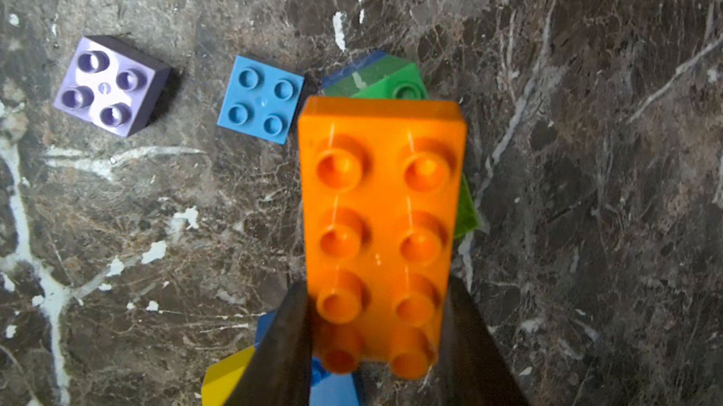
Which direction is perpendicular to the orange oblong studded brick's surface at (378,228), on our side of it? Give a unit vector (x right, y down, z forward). x=-0.03, y=0.56, z=-0.83
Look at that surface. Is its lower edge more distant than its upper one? Yes.
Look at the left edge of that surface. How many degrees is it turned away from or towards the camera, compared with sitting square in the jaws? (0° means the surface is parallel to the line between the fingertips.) 0 degrees.
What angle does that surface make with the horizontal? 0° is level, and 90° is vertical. 13 degrees.
